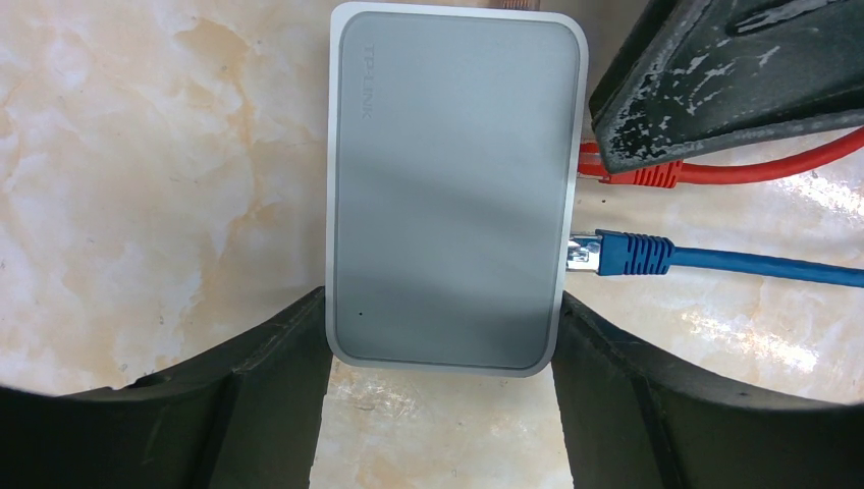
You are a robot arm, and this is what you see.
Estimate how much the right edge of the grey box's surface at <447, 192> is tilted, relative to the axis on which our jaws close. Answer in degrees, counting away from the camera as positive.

-1

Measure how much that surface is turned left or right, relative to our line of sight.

0 degrees

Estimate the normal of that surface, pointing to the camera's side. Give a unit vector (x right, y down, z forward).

x=-0.03, y=0.18, z=-0.98

